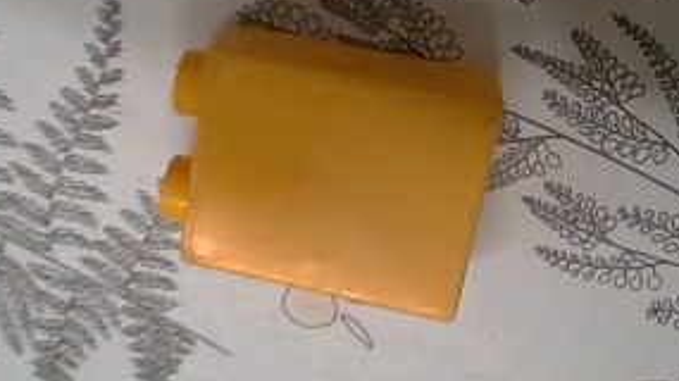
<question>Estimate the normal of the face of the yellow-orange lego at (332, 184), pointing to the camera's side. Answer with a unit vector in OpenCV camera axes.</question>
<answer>(-0.11, 0.37, -0.92)</answer>
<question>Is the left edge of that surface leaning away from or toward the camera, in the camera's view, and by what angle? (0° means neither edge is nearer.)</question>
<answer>Away from the camera by 7 degrees.</answer>
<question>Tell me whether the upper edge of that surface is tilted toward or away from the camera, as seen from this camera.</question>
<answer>Toward the camera.</answer>
